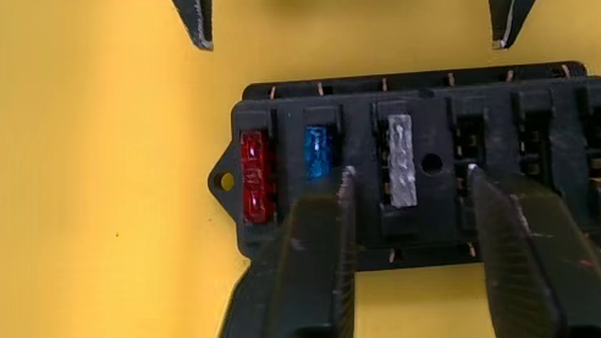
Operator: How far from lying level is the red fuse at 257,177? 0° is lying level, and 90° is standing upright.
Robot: 6°
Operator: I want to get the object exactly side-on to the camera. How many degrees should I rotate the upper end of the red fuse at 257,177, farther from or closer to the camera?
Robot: turn it 7° closer to the camera
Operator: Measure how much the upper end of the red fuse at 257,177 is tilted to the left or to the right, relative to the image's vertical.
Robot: 4° to the left
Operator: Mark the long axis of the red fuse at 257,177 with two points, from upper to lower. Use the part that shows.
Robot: 254,130 and 260,223
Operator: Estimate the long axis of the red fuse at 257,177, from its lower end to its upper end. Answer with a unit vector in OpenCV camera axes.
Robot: [-0.08, -0.99, 0.13]
